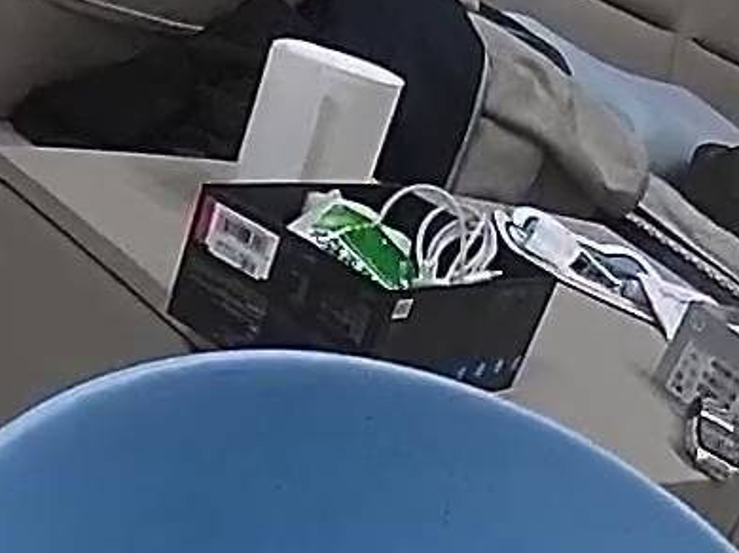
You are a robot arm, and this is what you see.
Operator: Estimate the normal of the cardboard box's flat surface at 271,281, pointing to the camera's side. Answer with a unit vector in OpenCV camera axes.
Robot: x=-0.56, y=0.07, z=-0.83
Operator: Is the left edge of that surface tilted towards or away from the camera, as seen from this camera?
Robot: away
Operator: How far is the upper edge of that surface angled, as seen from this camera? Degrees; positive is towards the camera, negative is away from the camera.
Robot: 6
